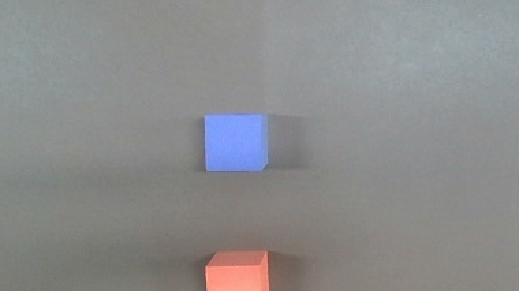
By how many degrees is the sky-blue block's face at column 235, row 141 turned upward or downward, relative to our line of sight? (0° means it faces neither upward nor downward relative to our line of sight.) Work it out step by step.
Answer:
Normal (right, down, forward): (-0.17, 0.10, -0.98)
Result: Downward by 5°.
